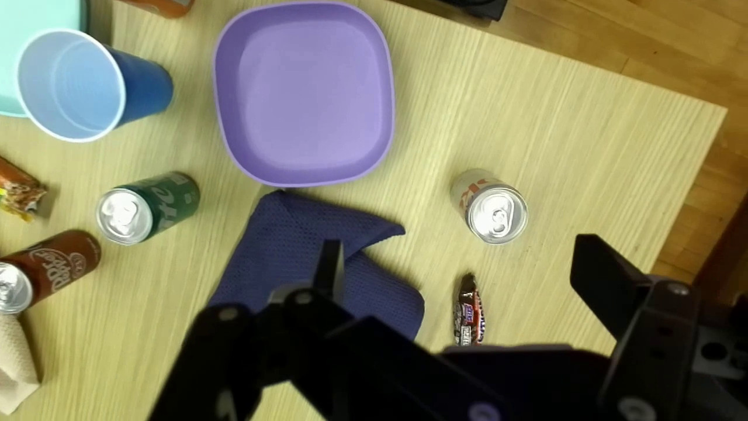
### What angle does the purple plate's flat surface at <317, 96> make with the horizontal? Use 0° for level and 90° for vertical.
1°

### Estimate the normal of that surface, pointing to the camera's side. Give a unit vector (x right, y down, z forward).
(-0.02, 0.22, -0.97)

